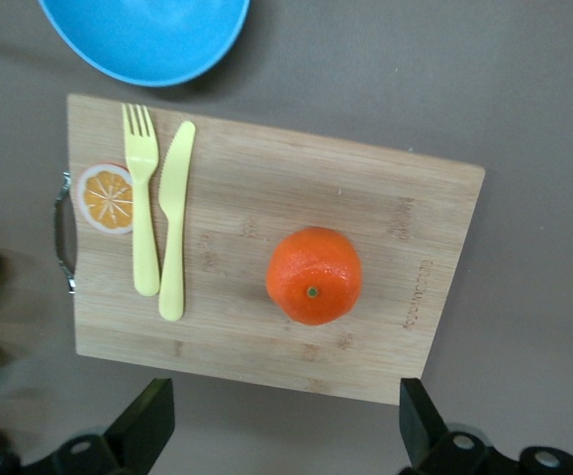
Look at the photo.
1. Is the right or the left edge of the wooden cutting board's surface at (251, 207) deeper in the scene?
left
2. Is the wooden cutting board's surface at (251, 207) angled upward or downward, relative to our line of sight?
down
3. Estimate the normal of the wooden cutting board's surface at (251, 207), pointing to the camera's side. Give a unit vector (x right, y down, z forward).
x=-0.08, y=0.30, z=-0.95
